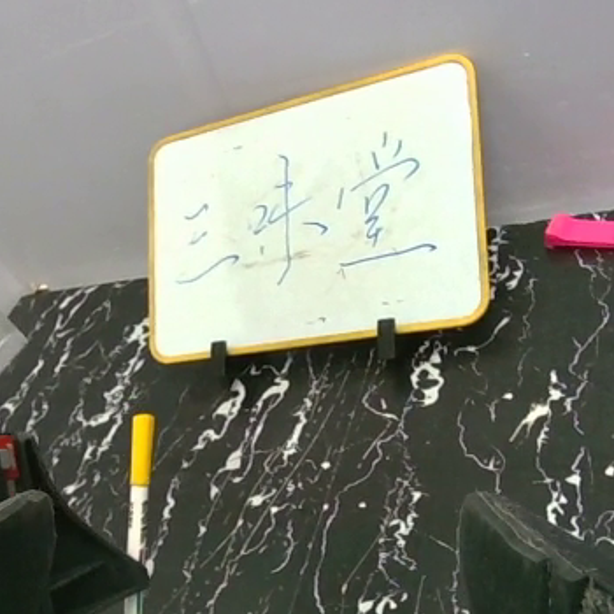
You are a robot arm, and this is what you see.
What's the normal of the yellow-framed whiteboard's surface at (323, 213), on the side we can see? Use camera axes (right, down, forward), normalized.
(-0.41, -0.26, -0.88)

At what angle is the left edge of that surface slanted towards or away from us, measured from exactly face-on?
away by 25 degrees

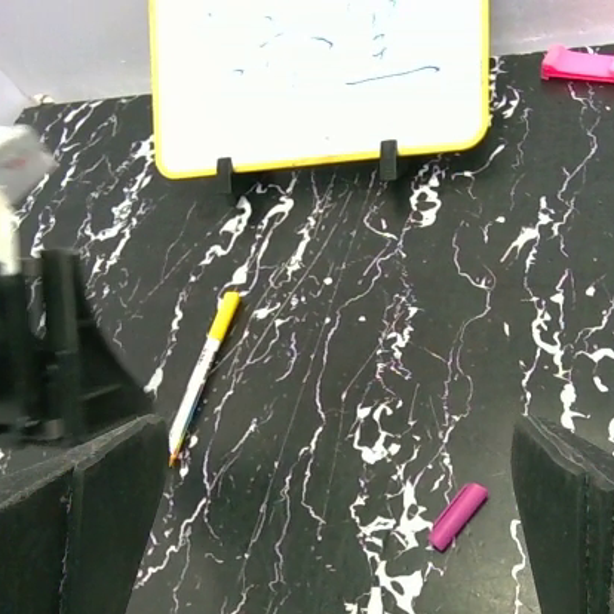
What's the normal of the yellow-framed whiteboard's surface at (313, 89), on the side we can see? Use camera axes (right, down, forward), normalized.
(-0.41, -0.06, -0.91)

